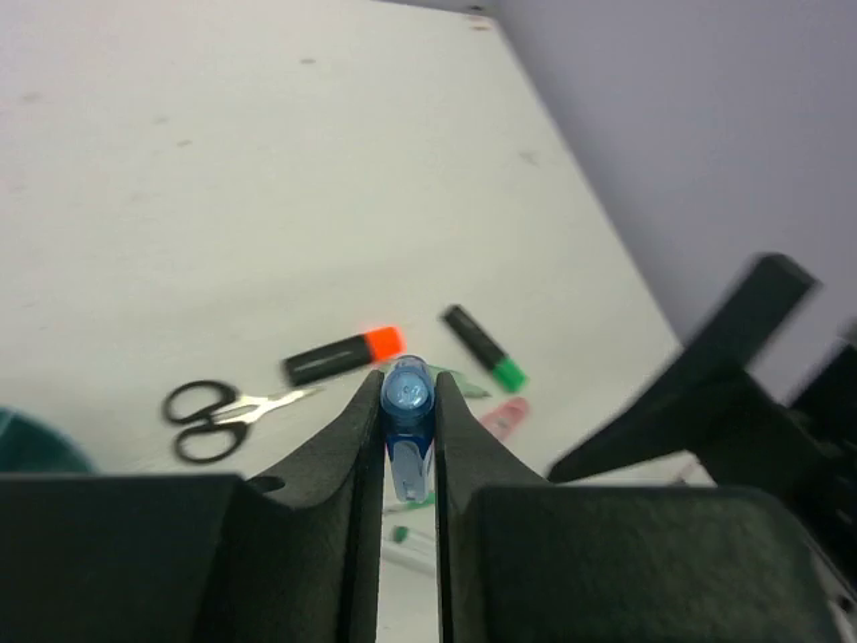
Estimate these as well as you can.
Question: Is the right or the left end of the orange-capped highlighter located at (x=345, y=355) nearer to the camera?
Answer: Left.

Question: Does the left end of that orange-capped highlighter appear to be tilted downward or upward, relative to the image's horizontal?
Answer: Down.

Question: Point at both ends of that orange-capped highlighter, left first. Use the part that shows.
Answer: (x=286, y=374) and (x=402, y=337)

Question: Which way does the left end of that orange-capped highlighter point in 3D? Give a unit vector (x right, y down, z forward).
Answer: [-0.80, 0.24, -0.55]

